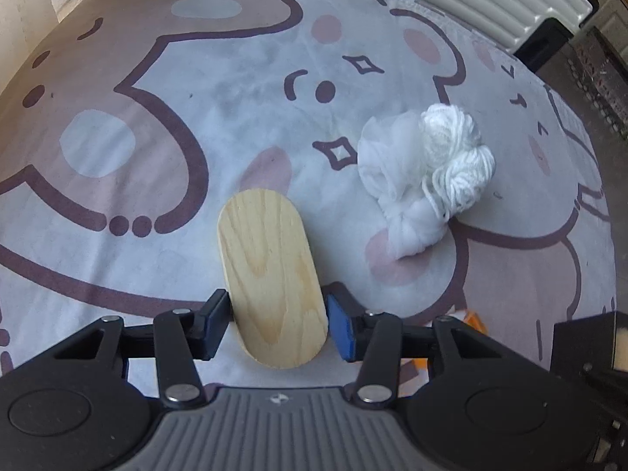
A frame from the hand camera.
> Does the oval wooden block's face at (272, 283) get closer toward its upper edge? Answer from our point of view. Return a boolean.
False
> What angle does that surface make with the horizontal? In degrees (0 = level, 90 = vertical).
6°
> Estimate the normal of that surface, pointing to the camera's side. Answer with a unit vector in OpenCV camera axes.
(0.16, -0.30, -0.94)
